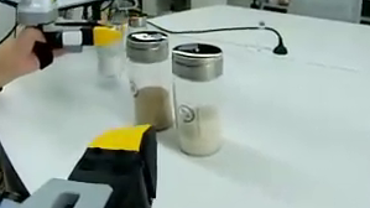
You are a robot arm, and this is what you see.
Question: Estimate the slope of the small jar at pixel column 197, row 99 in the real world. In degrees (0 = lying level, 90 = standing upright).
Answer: 87 degrees

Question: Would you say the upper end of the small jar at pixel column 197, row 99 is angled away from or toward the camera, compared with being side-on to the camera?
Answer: toward

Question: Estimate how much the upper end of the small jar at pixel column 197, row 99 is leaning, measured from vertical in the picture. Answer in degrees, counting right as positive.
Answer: -2

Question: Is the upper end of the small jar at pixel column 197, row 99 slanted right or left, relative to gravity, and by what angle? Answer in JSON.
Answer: {"direction": "none", "degrees": 0}

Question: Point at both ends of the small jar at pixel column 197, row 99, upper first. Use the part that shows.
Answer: column 196, row 43 and column 200, row 155

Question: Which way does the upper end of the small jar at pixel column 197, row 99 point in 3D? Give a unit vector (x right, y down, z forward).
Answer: x=-0.03, y=-0.88, z=-0.47

